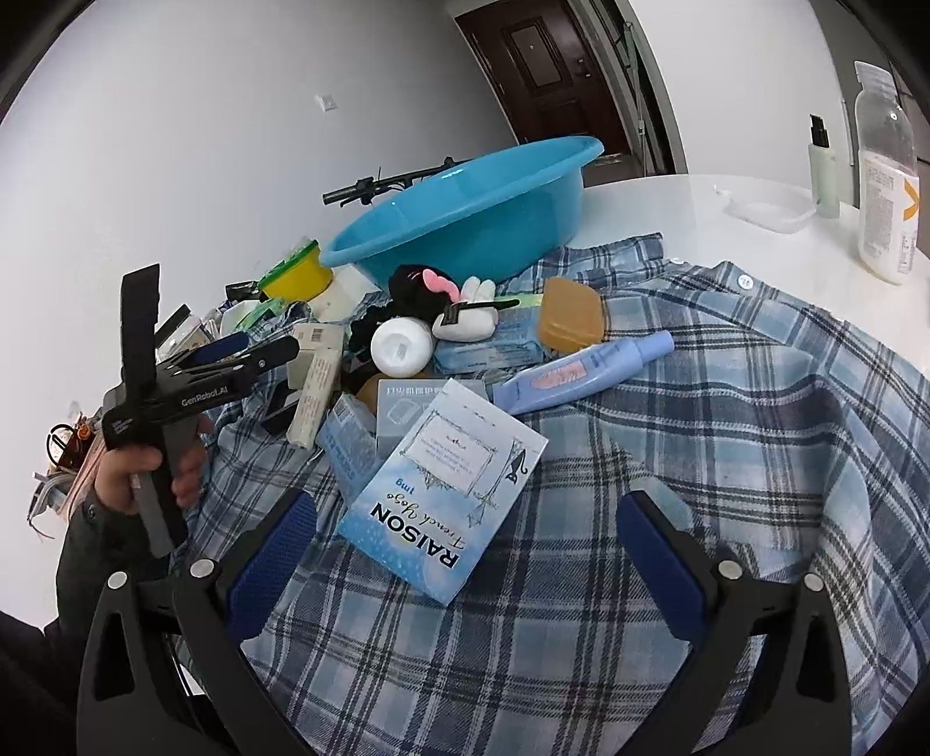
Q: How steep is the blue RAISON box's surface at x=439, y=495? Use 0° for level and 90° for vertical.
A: 39 degrees.
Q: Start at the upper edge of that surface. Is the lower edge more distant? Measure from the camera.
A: No.
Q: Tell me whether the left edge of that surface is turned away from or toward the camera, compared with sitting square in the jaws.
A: Toward.
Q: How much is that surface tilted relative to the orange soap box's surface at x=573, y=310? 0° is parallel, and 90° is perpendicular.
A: 11 degrees.
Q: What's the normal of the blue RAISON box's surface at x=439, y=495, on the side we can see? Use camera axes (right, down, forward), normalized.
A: [0.18, -0.49, -0.85]
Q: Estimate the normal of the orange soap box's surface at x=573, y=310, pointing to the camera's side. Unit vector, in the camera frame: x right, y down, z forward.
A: [0.06, -0.63, -0.77]
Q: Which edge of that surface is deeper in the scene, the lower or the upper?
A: Upper.
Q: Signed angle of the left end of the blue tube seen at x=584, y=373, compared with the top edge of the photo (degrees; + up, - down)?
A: -21
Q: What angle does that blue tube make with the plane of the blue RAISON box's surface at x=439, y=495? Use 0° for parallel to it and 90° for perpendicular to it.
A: 33 degrees.
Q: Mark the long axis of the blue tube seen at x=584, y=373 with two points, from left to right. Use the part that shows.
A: x=494, y=407 and x=672, y=338
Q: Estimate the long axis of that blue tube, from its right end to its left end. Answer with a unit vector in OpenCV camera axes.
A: [-0.90, 0.36, 0.23]
